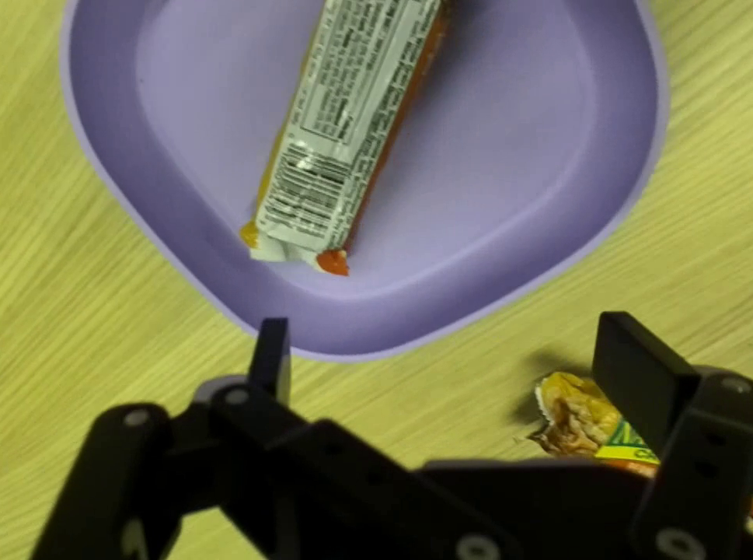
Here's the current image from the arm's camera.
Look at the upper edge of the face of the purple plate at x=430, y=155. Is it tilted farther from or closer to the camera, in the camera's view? Closer.
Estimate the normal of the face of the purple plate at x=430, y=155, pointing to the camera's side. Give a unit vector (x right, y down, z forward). (-0.05, 0.46, -0.89)
